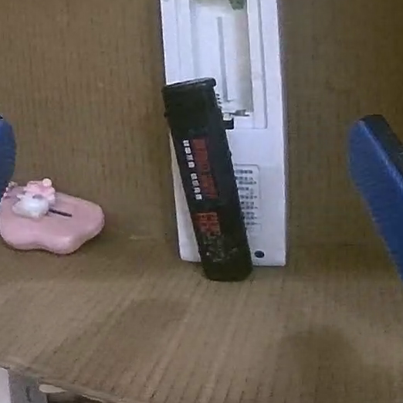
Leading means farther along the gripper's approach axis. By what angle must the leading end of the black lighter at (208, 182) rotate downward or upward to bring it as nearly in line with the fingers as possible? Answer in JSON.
{"turn": "down", "degrees": 70}
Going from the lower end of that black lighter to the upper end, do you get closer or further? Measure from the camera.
Closer.
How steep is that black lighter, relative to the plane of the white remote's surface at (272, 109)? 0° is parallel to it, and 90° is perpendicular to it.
1 deg.
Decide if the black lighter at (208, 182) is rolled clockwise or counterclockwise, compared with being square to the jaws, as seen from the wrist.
CCW.
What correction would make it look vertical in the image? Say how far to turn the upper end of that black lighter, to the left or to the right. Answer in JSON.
{"turn": "right", "degrees": 12}
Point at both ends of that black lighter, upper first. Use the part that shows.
(186, 80) and (230, 283)
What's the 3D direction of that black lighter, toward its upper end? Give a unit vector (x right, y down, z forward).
[-0.20, -0.92, -0.34]
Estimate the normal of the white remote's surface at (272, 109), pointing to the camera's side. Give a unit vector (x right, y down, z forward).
[-0.27, 0.37, -0.89]
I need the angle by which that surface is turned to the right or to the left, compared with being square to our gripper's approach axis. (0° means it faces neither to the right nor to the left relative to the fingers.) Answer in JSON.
{"direction": "left", "degrees": 18}
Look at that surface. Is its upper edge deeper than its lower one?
No.
